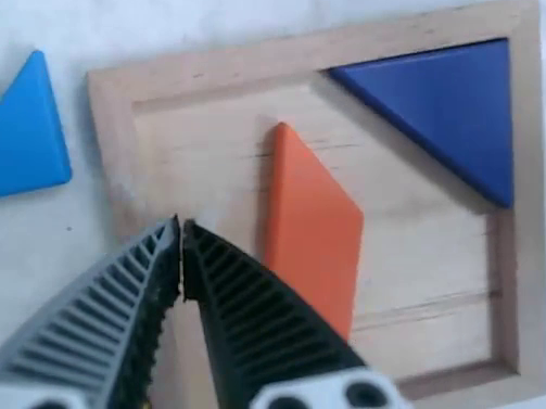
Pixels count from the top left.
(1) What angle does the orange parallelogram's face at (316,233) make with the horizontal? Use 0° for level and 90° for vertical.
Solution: 5 degrees
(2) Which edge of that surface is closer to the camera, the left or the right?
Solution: Left
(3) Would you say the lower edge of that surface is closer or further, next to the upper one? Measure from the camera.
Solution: Further
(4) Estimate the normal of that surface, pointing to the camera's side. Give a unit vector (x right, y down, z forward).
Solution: (0.30, 0.21, -0.93)
